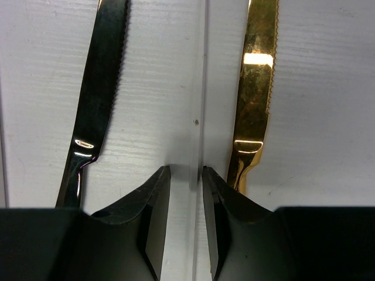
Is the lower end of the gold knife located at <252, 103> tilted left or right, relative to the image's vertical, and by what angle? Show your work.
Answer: Ends: lower <239, 192>; upper <266, 0>
Result: Left by 8°
